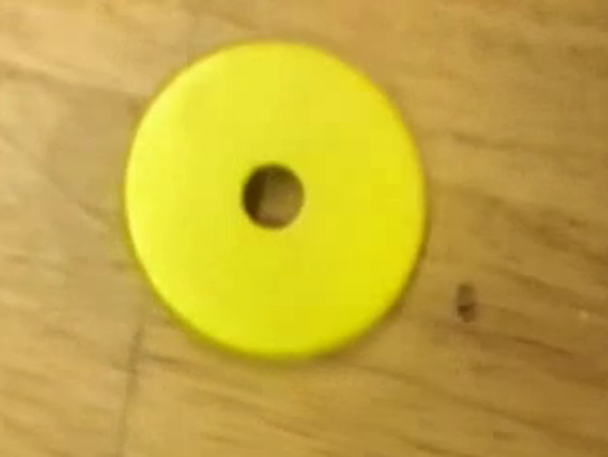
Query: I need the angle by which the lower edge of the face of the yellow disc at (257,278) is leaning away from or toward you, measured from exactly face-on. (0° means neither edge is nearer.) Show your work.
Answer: Normal (right, down, forward): (0.06, -0.04, -1.00)
Result: Toward me by 1 degree.
